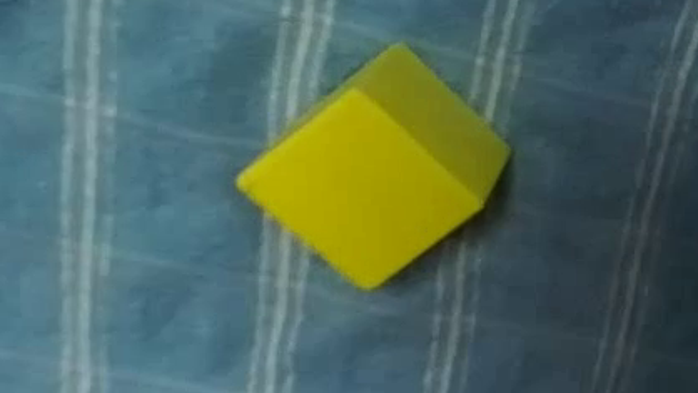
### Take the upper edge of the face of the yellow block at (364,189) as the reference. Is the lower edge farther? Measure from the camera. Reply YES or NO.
YES

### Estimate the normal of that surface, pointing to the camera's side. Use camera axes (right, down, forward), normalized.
[-0.29, 0.39, -0.88]

